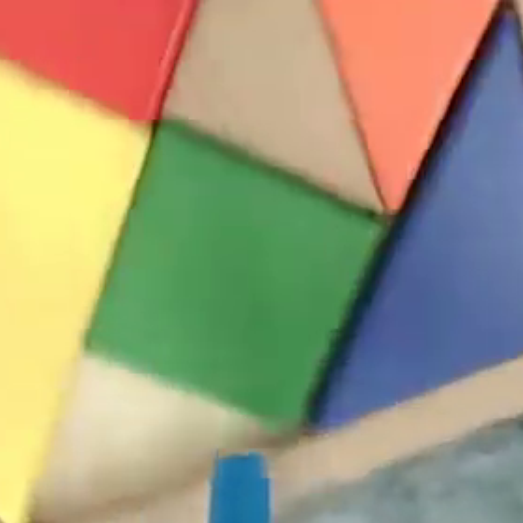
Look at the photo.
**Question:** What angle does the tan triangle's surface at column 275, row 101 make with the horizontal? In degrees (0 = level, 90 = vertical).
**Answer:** 2 degrees

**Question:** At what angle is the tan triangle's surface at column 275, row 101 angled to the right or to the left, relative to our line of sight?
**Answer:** 7 degrees to the right

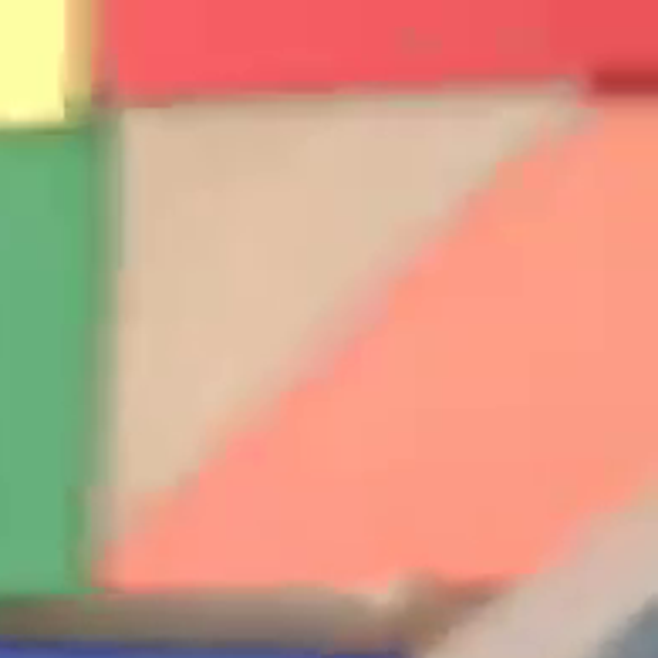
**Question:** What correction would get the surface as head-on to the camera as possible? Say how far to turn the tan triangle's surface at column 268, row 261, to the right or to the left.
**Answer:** Turn it 20 degrees to the left

